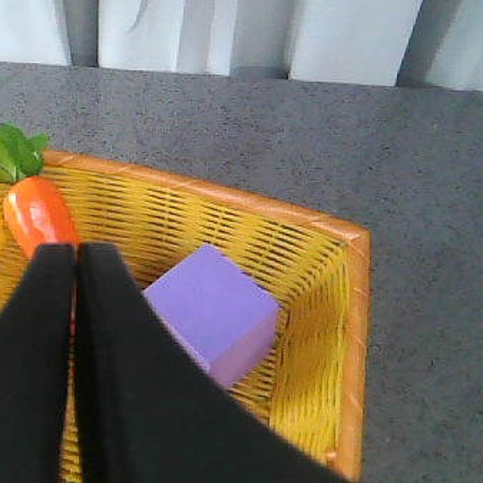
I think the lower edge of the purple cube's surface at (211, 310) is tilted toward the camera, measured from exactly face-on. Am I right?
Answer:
yes
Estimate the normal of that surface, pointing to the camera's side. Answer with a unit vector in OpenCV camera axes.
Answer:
(0.10, -0.58, -0.81)
